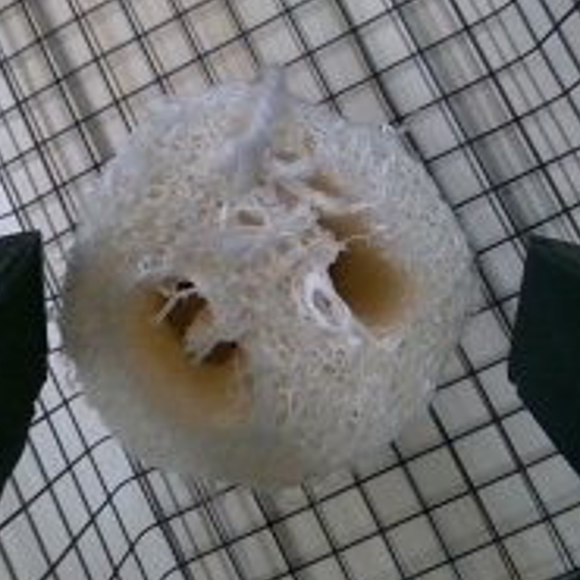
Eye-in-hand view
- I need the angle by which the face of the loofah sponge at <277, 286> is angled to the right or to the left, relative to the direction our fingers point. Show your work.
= Normal (right, down, forward): (0.08, 0.28, -0.96)
Fingers: (-0.11, -0.40, 0.91)
Result: To the left by 2°.
